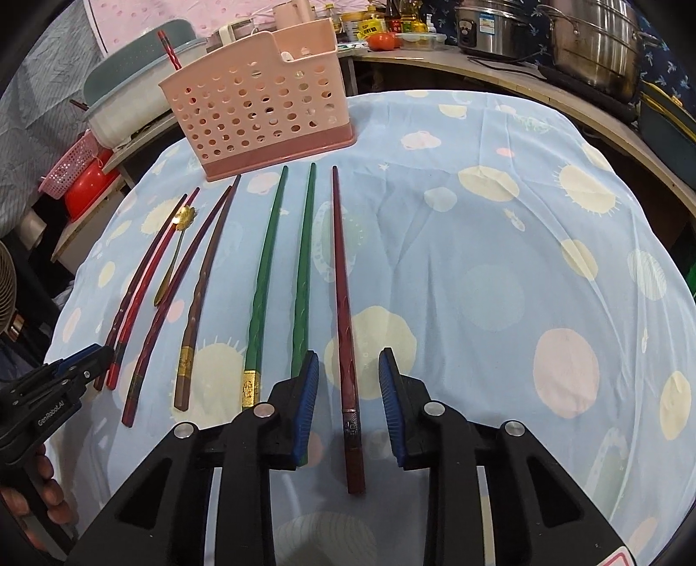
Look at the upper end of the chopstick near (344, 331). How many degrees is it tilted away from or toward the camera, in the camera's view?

39° away

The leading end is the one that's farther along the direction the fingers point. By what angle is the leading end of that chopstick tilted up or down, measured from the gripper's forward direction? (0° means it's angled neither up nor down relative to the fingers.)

41° up

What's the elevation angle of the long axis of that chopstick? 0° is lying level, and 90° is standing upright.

0°

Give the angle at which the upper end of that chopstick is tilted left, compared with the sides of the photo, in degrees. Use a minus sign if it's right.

4

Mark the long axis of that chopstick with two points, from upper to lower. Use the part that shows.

(334, 166) and (357, 494)

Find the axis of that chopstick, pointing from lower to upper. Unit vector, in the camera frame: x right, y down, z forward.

(-0.07, -0.81, 0.59)

